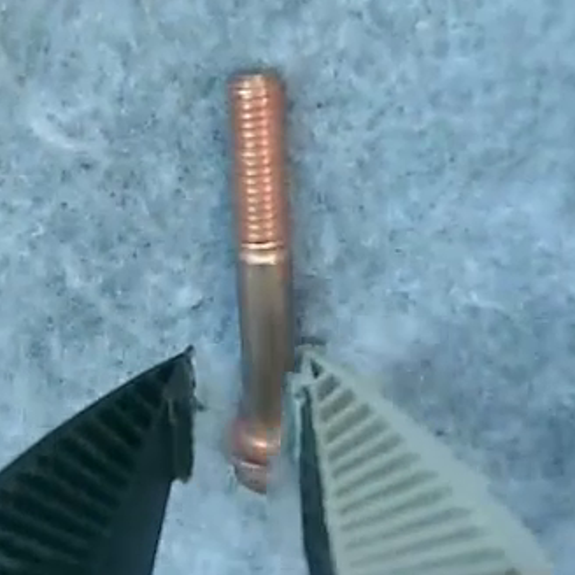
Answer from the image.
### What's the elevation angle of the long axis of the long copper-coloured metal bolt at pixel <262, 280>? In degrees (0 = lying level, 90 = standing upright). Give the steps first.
Ends: upper <260, 72>; lower <264, 491>
Axis, lower to upper (right, down, forward): x=0.01, y=-0.91, z=-0.41
Up: x=0.02, y=0.45, z=-0.89
Result: 2°.

